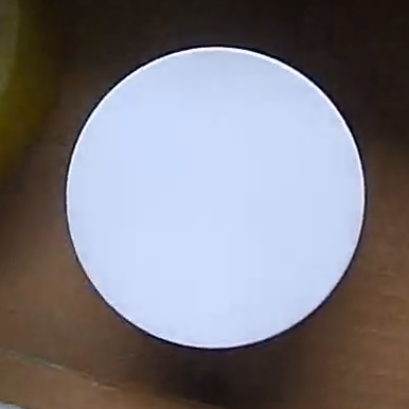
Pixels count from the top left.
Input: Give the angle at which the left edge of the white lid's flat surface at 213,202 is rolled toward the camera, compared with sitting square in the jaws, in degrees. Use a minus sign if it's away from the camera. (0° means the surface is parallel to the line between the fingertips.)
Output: -13
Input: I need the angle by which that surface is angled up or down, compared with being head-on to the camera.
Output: 0 deg
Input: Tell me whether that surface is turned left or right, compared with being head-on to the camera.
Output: Left
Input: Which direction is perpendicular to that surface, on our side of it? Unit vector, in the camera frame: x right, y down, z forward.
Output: (-0.18, 0.00, -0.98)
